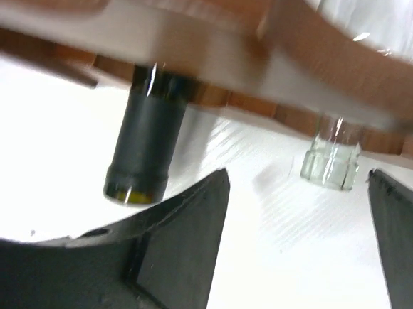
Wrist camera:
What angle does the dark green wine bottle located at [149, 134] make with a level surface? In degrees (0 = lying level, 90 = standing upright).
7 degrees
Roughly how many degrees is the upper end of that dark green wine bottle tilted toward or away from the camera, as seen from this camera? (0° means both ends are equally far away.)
toward by 9 degrees
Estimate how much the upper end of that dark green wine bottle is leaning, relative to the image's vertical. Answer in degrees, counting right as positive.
15
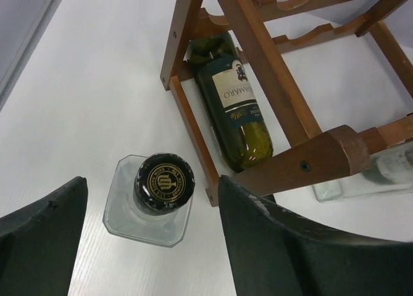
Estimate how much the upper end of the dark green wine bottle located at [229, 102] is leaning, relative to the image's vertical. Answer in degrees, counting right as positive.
-19
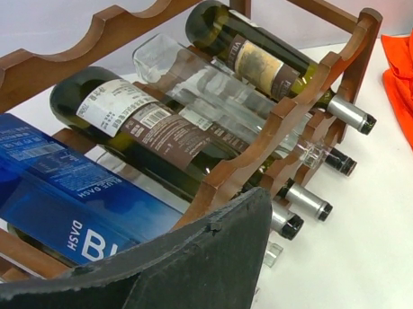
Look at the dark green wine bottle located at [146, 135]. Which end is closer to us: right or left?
right
